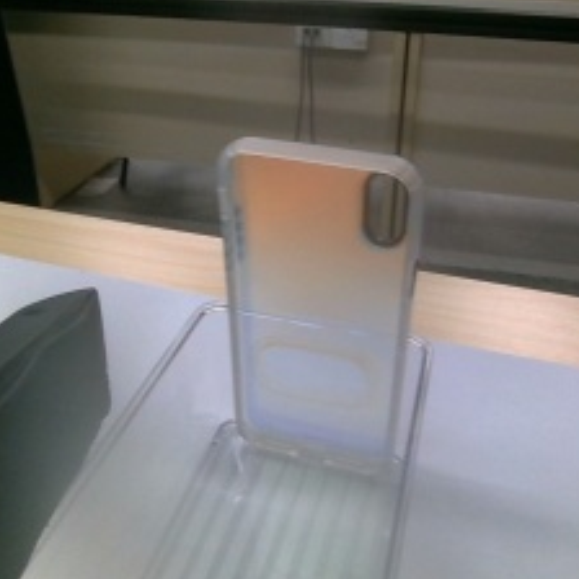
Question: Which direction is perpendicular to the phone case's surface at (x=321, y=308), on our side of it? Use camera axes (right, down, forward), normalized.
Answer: (-0.30, 0.57, -0.77)

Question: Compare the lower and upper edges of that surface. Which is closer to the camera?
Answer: the upper edge

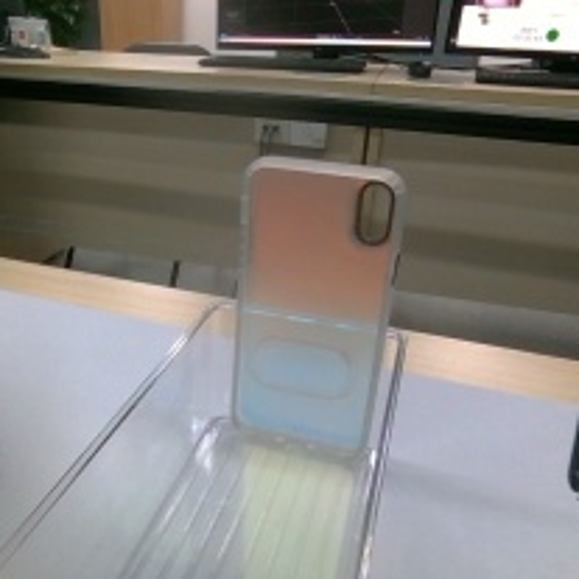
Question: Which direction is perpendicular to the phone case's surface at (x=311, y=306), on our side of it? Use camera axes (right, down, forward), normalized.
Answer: (-0.23, 0.39, -0.89)

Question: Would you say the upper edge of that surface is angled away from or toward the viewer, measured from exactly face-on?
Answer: toward the viewer

